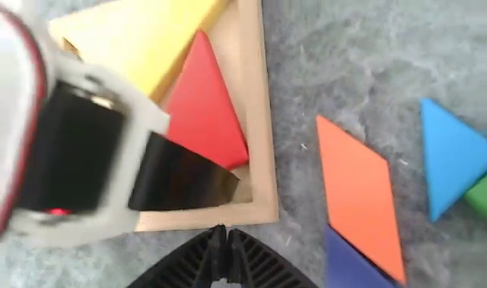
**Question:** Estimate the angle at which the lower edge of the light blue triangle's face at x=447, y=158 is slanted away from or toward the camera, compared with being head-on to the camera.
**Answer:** 6° toward

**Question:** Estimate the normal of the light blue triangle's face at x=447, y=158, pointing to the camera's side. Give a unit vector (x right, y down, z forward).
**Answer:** x=-0.41, y=-0.15, z=-0.90

